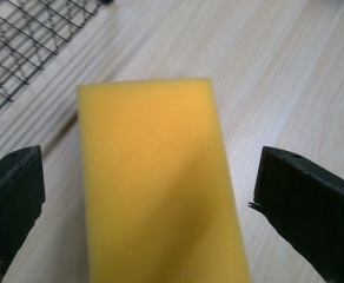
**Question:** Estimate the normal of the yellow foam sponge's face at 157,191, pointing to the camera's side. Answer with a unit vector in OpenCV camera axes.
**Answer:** x=0.25, y=-0.24, z=-0.94

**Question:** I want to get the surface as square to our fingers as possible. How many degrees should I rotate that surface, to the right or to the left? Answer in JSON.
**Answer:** {"turn": "left", "degrees": 6}

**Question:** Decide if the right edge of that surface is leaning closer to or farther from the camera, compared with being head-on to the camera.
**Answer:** Farther.

